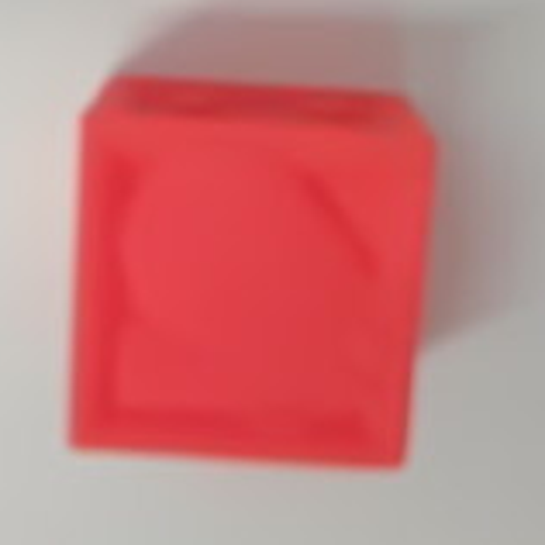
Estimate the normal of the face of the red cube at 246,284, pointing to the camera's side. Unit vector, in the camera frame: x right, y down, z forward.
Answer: [0.01, 0.20, -0.98]
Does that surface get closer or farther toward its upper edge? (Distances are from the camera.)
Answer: closer
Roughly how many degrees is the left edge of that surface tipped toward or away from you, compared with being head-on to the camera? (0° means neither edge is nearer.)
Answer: 0°
